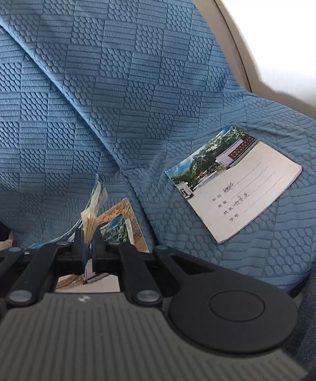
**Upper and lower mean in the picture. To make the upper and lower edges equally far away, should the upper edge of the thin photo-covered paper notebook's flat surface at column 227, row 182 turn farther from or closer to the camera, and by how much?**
Turn it closer to the camera by 41°.

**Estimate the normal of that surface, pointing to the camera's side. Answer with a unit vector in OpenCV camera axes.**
(-0.41, -0.62, -0.67)

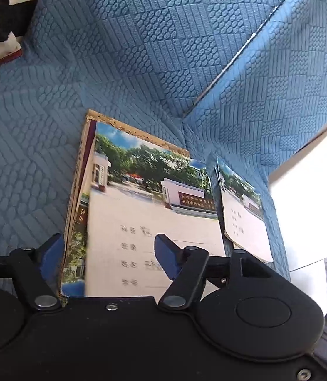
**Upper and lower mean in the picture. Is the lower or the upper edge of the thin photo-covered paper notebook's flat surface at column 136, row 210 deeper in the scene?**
Upper.

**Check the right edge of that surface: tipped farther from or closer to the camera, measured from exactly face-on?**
Farther.

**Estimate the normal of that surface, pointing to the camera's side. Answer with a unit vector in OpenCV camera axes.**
(0.60, -0.46, -0.65)

